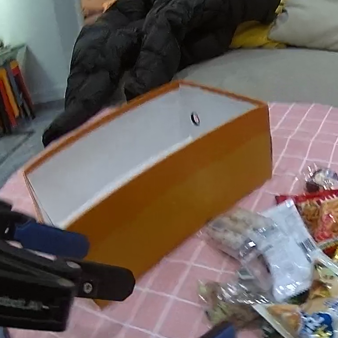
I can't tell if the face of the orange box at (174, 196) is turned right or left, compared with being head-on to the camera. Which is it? right
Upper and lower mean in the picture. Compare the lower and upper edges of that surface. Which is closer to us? the upper edge
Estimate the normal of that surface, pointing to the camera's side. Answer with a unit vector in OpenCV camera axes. (0.53, 0.31, -0.79)
